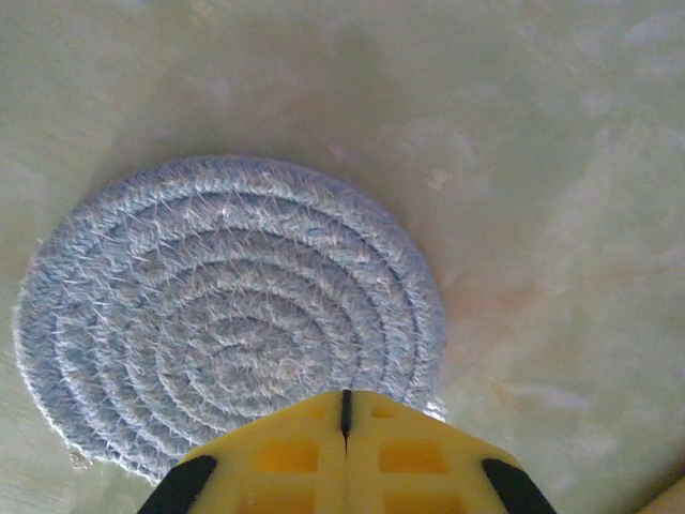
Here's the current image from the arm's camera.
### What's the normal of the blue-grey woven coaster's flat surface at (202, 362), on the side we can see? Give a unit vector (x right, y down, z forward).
(0.08, 0.39, -0.92)

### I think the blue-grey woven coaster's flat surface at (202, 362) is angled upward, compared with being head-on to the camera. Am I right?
no

